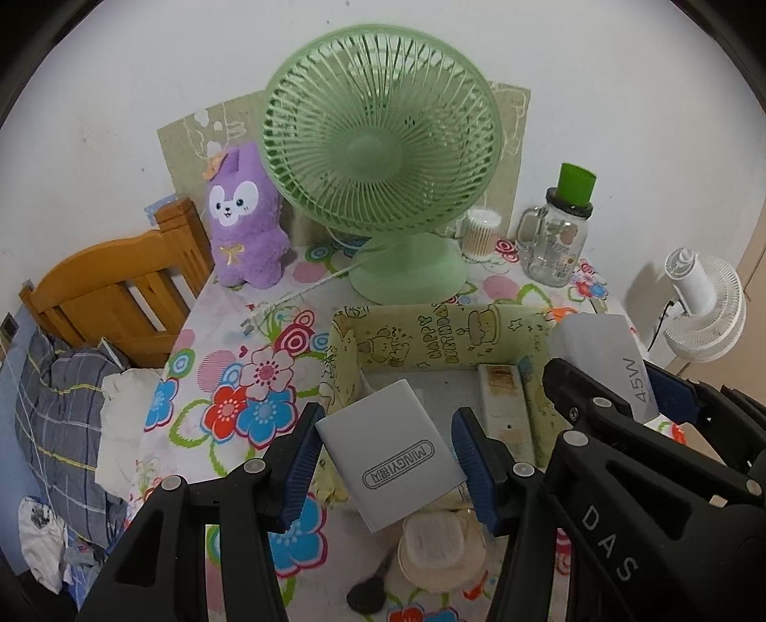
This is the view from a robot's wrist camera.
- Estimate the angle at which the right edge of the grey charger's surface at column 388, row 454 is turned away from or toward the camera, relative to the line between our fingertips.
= 1 degree toward the camera
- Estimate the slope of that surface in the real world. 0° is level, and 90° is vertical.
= 9 degrees
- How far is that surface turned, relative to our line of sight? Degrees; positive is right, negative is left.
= 0
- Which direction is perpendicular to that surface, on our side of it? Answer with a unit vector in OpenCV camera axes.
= x=-0.02, y=-0.58, z=-0.81
